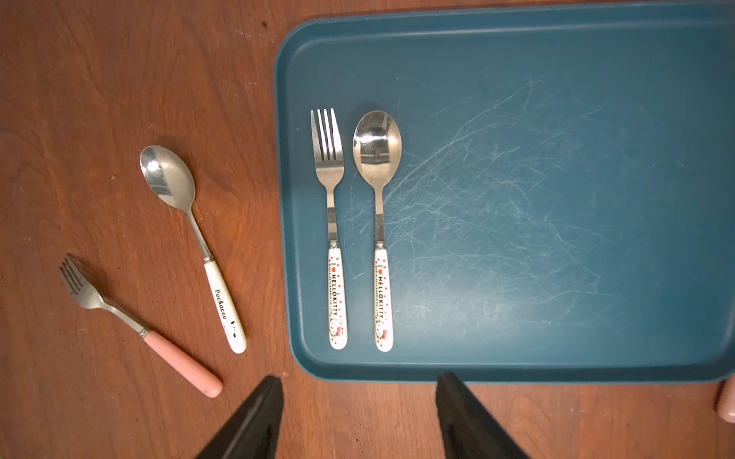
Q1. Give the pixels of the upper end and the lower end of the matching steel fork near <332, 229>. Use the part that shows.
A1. <326, 108> and <339, 349>

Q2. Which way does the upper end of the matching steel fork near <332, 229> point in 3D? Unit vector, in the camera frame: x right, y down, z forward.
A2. [-0.05, -1.00, -0.06]

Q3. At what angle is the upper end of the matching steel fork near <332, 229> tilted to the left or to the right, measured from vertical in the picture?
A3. 3 degrees left

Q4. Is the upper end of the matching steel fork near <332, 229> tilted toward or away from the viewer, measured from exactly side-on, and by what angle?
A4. 4 degrees toward

